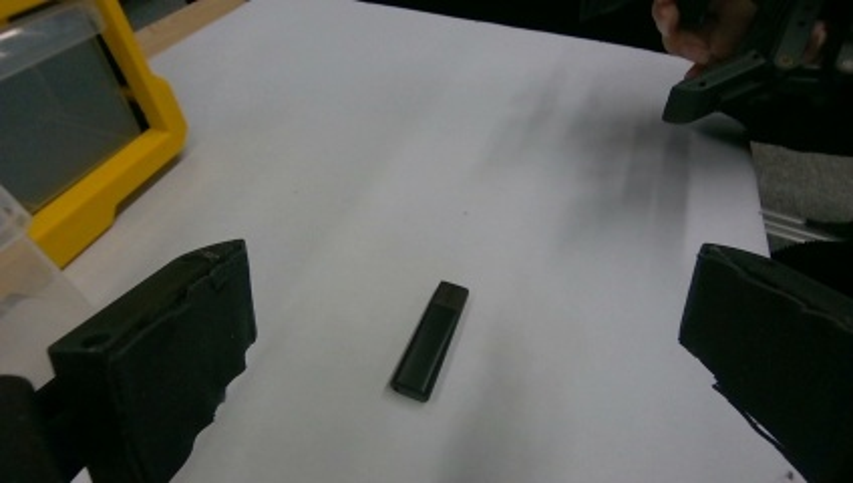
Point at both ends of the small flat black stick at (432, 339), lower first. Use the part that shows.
(407, 397) and (455, 283)

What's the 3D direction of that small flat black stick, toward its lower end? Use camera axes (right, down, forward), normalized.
(-0.36, 0.70, -0.62)

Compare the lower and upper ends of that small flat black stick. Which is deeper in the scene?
upper

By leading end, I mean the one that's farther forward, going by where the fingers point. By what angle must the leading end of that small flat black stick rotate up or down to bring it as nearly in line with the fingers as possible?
turn it 31° down

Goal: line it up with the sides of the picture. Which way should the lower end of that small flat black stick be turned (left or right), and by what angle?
turn it 23° right

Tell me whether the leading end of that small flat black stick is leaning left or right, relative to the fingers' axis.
right

